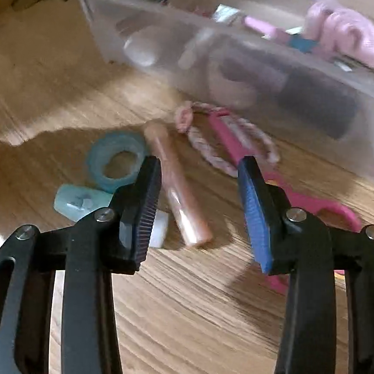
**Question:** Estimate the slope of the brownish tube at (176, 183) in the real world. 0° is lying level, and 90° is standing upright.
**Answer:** 2°

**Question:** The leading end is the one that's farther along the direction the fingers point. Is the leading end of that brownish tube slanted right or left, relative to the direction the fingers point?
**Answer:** left

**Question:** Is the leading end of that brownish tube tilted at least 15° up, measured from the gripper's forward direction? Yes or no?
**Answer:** yes

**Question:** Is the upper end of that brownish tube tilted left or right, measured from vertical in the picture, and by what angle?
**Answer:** 20° left

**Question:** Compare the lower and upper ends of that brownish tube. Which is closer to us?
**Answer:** lower

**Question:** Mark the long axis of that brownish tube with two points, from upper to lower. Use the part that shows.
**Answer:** (153, 120) and (200, 245)

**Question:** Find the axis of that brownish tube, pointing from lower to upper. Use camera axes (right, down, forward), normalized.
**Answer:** x=-0.33, y=-0.88, z=0.33

